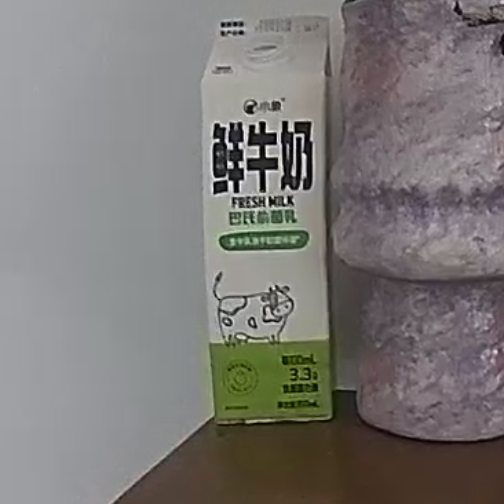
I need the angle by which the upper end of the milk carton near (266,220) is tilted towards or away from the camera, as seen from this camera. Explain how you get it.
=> Ends: upper (271,16); lower (272,424)
Axis, lower to upper (right, down, forward): [-0.03, -0.99, -0.14]
Result: 6° towards
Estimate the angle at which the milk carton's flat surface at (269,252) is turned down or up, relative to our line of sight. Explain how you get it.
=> Normal (right, down, forward): [-0.14, 0.14, -0.98]
Result: 8° down
